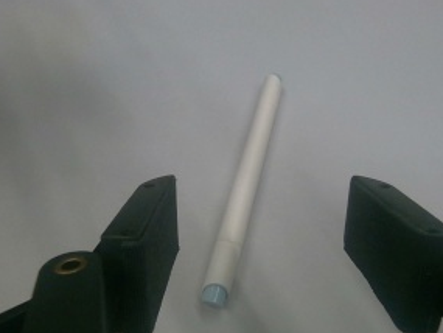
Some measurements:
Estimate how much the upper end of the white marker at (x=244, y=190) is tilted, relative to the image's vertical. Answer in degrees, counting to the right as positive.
16
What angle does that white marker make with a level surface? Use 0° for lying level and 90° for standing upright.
2 degrees.
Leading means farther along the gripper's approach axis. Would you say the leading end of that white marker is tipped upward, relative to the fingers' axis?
Yes.
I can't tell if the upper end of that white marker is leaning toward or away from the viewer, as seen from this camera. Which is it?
Away from the viewer.
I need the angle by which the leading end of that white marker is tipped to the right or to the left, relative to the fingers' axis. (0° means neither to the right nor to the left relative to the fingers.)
19 degrees to the right.
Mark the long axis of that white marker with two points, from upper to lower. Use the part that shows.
(x=276, y=75) and (x=211, y=306)
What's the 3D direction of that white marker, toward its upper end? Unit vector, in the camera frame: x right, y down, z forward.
[0.27, -0.78, 0.56]
